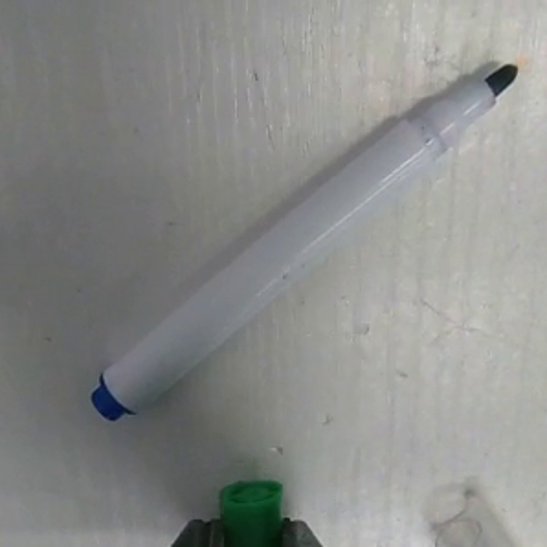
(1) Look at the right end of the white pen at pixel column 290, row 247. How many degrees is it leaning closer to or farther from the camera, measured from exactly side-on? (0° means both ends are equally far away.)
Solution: closer by 6°
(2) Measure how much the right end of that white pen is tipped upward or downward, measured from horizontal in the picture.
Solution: up by 40°
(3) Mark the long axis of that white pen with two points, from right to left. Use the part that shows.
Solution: column 512, row 62 and column 98, row 409
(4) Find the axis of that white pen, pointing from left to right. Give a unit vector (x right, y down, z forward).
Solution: x=0.77, y=-0.62, z=-0.14
